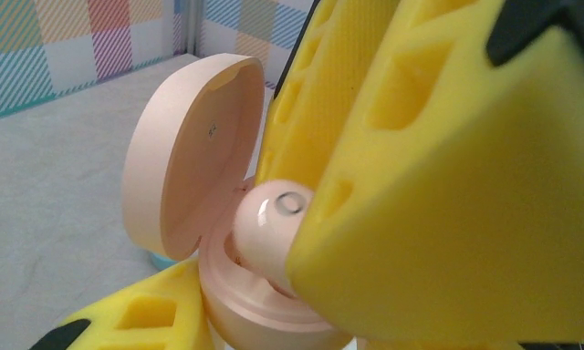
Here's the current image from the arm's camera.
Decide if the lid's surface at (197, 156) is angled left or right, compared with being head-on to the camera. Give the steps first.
Normal (right, down, forward): [0.98, 0.20, -0.08]
Result: right

